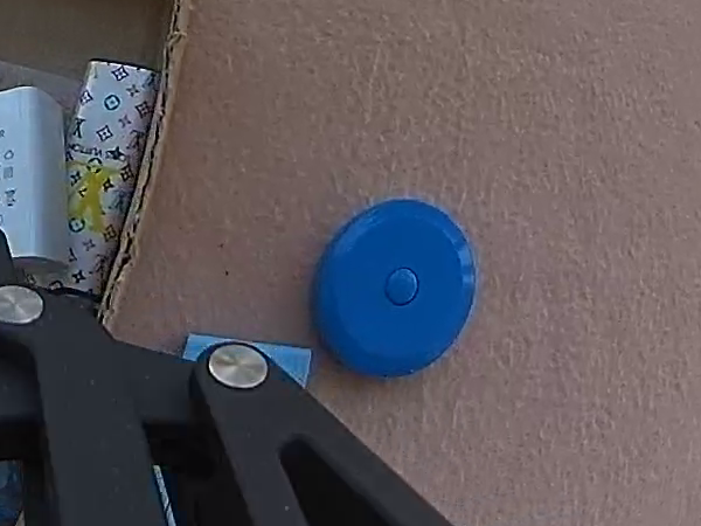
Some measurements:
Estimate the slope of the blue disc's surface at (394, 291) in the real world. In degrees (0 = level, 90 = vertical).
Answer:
14 degrees
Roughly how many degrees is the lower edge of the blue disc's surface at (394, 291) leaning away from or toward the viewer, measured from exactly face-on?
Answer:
1 degree toward
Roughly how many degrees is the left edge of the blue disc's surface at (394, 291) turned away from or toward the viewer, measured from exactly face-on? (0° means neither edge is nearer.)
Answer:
5 degrees toward
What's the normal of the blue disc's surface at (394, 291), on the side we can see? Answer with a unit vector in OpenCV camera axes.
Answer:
[0.02, -0.06, -1.00]
